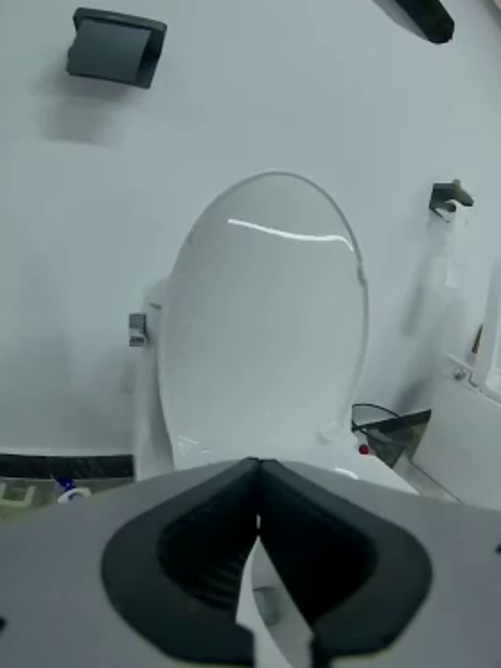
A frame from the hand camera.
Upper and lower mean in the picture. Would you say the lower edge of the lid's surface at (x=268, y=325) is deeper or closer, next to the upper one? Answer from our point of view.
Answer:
deeper
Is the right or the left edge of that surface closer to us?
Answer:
left
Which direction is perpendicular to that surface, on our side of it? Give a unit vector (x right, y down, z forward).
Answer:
[0.42, 0.16, -0.90]
